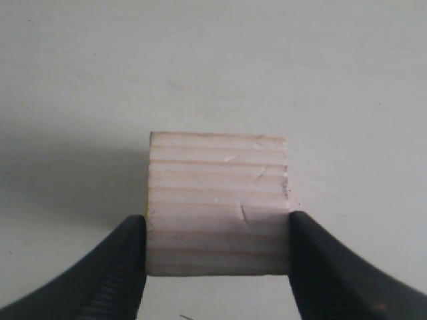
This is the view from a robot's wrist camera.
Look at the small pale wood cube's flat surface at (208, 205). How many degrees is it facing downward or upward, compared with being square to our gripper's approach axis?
36° up.
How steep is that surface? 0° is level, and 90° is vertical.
6°.
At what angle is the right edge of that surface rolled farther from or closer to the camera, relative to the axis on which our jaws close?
1° closer.
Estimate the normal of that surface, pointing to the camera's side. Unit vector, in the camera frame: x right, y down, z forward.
(0.00, -0.22, -0.97)
